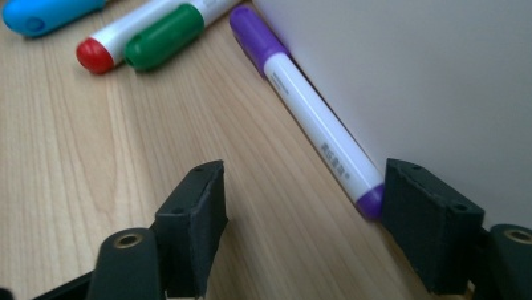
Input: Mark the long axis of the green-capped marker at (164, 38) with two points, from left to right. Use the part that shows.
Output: (126, 61) and (201, 16)
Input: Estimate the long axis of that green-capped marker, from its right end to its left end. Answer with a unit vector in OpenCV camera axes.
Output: (-0.53, 0.65, -0.55)
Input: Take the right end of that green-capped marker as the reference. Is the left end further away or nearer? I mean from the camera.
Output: nearer
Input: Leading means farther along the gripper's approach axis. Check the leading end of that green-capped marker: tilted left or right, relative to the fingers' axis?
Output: right
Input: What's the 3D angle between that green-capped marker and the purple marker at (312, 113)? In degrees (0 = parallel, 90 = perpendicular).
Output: 60 degrees
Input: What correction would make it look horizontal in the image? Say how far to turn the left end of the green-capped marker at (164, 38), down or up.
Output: turn it 31 degrees up
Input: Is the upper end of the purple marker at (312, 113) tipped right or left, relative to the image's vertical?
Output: left
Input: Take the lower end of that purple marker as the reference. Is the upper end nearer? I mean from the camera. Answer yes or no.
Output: no
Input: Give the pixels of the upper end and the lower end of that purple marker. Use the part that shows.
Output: (236, 8) and (384, 213)
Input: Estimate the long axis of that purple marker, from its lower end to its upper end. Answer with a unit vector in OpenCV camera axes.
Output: (-0.45, -0.77, 0.45)
